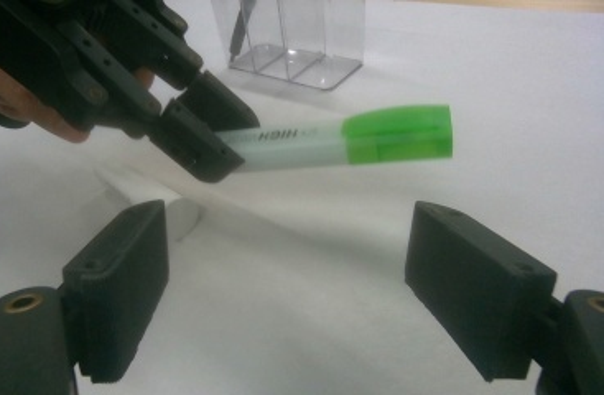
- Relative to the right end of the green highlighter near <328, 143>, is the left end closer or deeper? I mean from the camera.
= deeper
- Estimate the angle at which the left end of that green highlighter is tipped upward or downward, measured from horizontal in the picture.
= 6° down
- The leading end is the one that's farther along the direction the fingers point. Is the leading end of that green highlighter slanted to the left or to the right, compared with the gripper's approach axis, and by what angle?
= 66° left
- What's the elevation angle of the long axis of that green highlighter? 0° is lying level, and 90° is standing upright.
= 10°
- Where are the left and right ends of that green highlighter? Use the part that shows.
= <220, 155> and <451, 130>
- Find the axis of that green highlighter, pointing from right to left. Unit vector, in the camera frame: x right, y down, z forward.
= x=-0.95, y=0.05, z=0.32
